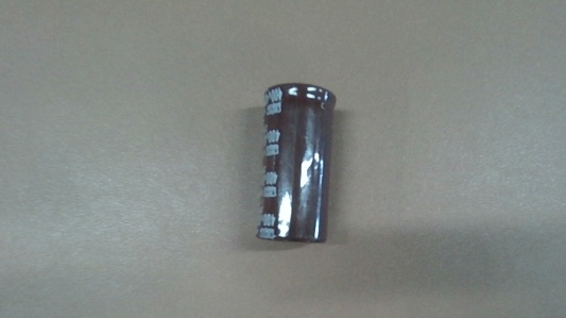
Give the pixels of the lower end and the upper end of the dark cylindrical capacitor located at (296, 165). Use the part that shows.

(292, 240) and (301, 84)

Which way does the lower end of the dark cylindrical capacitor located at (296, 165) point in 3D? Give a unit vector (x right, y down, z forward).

x=-0.06, y=0.98, z=-0.17

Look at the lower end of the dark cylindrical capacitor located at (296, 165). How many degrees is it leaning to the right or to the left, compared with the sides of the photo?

3° left

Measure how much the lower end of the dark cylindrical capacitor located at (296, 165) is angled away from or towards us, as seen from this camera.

10° towards

